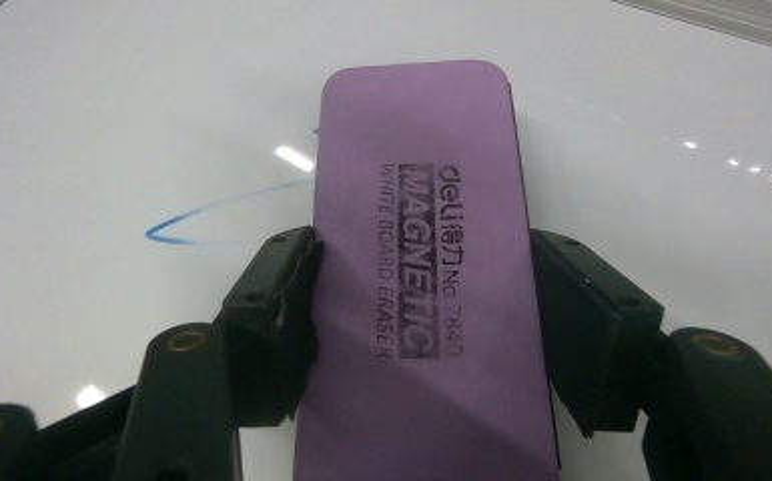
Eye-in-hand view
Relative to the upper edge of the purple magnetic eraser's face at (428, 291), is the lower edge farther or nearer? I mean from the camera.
nearer

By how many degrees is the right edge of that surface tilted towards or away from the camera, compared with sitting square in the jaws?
towards by 5 degrees

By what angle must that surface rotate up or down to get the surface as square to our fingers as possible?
turn it down by 35 degrees

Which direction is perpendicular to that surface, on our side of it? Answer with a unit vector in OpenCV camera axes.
[-0.07, -0.29, -0.96]

